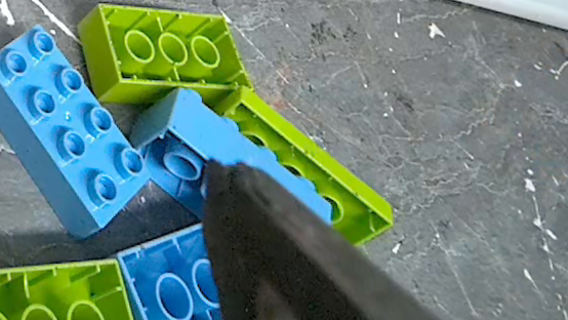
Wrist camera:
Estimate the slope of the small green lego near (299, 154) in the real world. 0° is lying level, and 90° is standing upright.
1 deg

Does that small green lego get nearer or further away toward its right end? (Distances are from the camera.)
further away

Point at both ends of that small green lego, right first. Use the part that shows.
(386, 231) and (224, 88)

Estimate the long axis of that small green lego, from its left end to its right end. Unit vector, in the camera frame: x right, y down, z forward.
(0.72, 0.62, 0.32)

